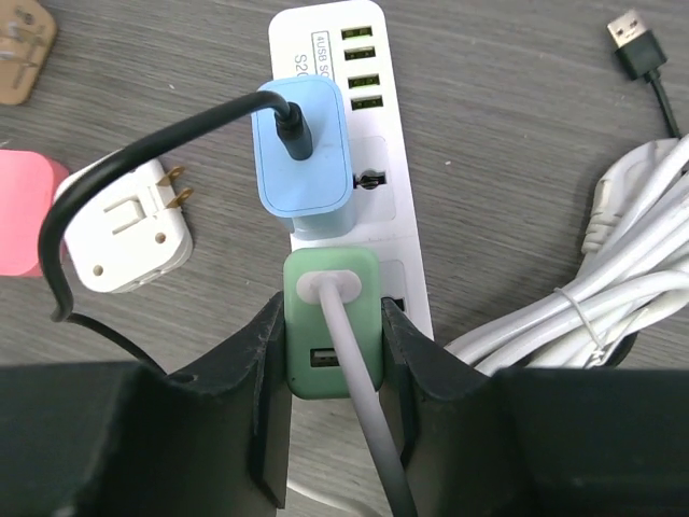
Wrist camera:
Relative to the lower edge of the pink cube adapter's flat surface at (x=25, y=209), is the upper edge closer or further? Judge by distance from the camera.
Further
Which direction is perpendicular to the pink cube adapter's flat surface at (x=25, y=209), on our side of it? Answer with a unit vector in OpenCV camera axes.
[-0.01, -0.10, -0.99]
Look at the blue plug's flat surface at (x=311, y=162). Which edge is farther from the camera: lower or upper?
The upper edge
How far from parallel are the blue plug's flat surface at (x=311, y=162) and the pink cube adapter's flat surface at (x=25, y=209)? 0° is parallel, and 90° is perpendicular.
2 degrees
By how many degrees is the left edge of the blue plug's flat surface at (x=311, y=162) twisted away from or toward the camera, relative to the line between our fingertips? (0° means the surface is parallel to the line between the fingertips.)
2 degrees away from the camera
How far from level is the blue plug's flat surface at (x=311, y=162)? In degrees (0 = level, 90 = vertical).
5 degrees
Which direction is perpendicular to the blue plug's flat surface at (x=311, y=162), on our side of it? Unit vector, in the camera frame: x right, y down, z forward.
[-0.03, -0.13, -0.99]
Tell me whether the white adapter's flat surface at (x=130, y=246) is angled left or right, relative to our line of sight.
Left
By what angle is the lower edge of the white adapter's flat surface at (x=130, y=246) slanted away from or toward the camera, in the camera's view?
10 degrees toward the camera
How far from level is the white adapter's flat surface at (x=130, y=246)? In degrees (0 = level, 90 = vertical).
1 degree
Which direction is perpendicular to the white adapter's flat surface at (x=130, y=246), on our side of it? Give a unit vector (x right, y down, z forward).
[-0.11, -0.12, -0.99]
